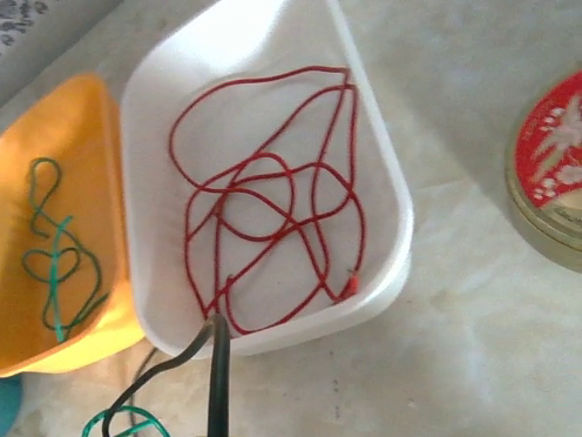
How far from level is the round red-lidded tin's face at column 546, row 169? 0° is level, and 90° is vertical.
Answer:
1 degree
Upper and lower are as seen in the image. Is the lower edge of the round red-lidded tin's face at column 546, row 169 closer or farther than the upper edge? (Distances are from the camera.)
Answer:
closer
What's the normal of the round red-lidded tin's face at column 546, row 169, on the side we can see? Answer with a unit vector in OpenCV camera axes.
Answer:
(-0.40, -0.38, -0.83)
